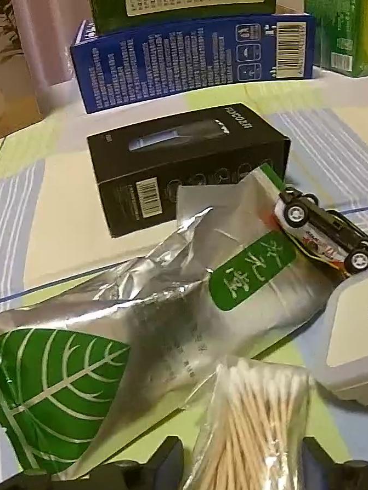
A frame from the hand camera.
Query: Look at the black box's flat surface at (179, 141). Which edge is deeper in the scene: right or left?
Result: Left.
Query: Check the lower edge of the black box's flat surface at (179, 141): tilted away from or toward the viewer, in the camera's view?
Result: Toward.
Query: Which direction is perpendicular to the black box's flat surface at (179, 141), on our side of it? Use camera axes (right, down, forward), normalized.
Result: (-0.11, -0.73, -0.68)
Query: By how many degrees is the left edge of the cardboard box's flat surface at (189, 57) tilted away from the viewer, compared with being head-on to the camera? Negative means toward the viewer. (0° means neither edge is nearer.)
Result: -11
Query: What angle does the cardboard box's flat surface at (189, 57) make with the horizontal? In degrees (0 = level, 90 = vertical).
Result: 89°.
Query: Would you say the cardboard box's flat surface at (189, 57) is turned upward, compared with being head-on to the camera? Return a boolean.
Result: False
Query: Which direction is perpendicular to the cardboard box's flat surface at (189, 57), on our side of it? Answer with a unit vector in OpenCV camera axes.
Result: (0.20, 0.61, -0.77)
